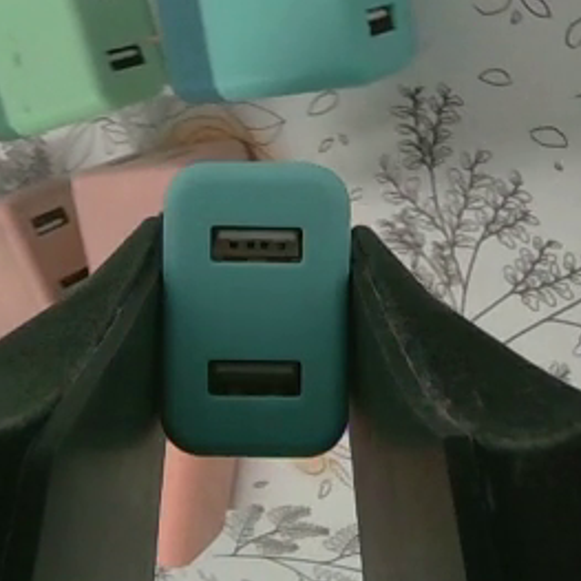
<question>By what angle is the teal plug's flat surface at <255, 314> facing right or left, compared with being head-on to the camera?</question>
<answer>3 deg left.</answer>
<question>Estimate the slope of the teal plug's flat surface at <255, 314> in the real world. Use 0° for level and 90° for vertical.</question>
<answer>38 deg.</answer>
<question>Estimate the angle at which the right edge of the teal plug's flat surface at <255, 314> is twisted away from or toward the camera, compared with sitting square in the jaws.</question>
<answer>2 deg toward.</answer>
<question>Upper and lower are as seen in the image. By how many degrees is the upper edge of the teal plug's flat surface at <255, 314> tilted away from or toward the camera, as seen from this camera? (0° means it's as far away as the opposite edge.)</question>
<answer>8 deg toward.</answer>
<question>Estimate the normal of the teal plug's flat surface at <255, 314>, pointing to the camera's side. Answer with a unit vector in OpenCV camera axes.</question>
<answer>[-0.01, 0.11, -0.99]</answer>
